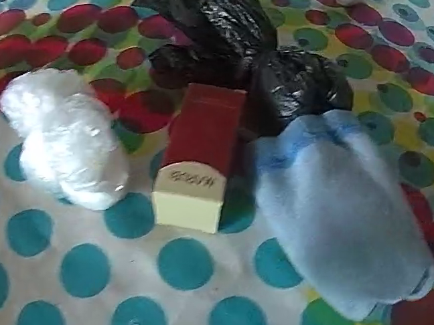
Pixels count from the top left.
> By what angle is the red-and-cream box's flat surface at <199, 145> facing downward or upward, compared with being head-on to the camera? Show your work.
Normal (right, down, forward): x=0.06, y=-0.55, z=-0.83
Result: 36° up.
